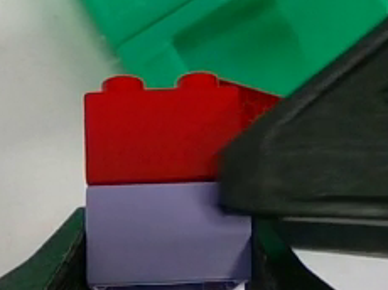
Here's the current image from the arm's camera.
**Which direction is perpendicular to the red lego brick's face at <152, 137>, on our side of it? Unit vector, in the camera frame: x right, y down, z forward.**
[0.04, -0.20, -0.98]

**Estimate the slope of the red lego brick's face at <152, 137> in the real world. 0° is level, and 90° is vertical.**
32 deg

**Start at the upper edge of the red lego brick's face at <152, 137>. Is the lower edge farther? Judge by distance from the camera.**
nope

